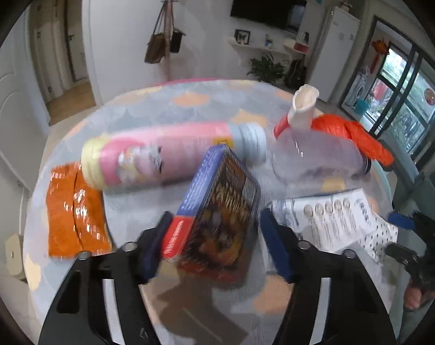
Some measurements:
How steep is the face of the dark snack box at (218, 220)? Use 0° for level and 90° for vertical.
45°.
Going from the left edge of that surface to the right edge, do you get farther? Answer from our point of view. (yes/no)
Yes.
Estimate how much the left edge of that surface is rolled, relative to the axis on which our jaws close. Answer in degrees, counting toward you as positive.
50
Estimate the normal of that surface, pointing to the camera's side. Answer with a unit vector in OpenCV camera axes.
x=0.77, y=-0.16, z=-0.61
